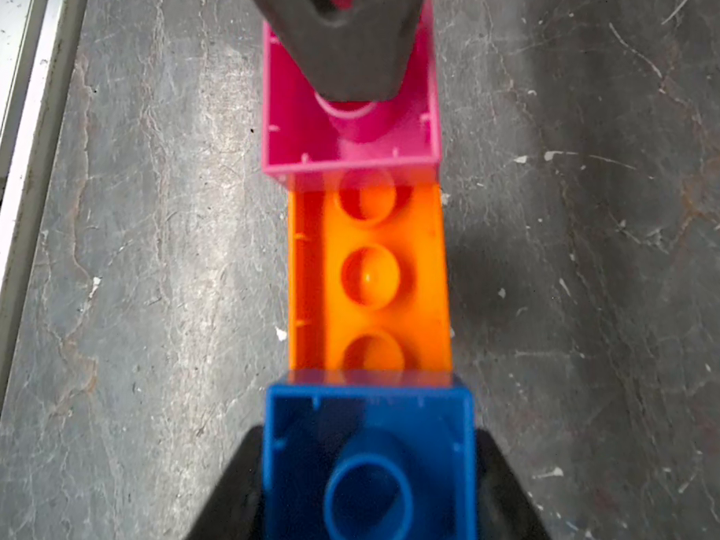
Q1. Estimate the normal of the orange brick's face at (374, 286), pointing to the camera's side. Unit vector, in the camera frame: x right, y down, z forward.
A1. [-0.14, -0.02, -0.99]

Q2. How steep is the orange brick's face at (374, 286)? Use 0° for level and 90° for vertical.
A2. 0 deg

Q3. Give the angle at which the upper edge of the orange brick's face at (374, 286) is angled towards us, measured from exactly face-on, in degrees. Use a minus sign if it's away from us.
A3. 0

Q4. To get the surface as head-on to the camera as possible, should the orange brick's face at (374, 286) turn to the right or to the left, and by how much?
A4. turn it 7 deg right

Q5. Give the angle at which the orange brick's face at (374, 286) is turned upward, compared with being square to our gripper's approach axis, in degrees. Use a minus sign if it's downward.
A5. 40

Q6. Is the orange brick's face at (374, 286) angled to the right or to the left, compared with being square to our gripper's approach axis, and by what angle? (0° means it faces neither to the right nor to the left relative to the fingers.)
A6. 8 deg left

